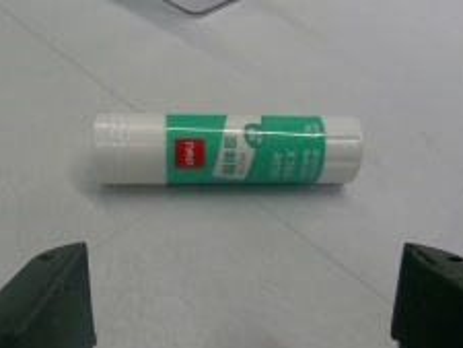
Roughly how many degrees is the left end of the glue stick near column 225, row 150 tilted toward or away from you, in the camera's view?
6° toward
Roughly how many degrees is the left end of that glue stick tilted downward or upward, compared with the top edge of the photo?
1° down
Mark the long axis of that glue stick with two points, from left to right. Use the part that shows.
column 93, row 152 and column 361, row 149
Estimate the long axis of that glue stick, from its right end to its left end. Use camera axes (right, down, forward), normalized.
(-0.99, 0.01, -0.10)
